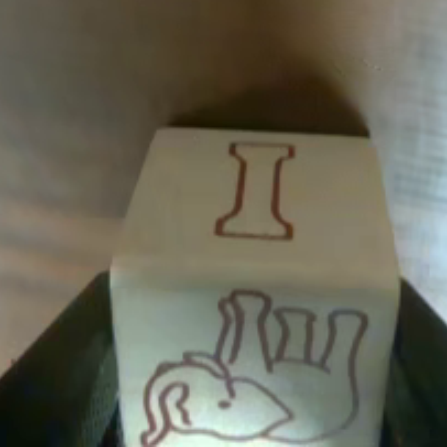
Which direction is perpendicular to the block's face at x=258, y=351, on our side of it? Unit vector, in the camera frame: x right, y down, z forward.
x=-0.07, y=0.48, z=-0.87
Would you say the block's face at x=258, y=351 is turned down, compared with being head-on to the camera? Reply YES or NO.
YES
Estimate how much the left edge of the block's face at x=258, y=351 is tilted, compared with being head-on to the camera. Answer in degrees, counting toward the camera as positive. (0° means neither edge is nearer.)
-2
